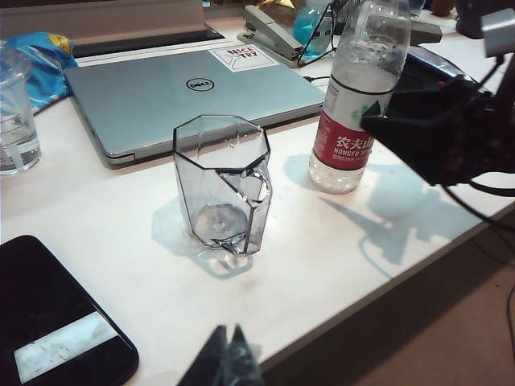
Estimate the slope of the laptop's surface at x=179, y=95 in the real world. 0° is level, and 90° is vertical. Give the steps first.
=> Normal (right, down, forward): x=0.09, y=-0.73, z=-0.68
Up: x=0.08, y=-0.73, z=-0.68
Result: 0°
